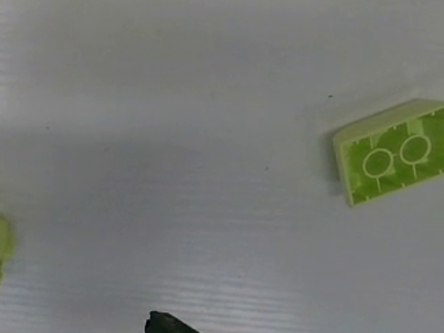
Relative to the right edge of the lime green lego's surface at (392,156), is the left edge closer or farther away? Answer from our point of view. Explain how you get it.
Normal (right, down, forward): (0.33, 0.19, -0.93)
Result: closer

